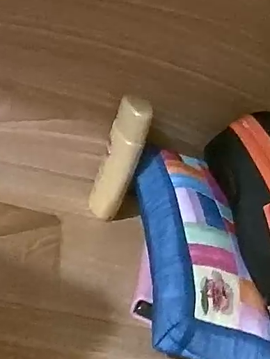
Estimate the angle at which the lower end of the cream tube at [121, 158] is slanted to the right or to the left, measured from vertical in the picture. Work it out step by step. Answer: Ends: lower [99, 218]; upper [139, 97]
Result: 18° left
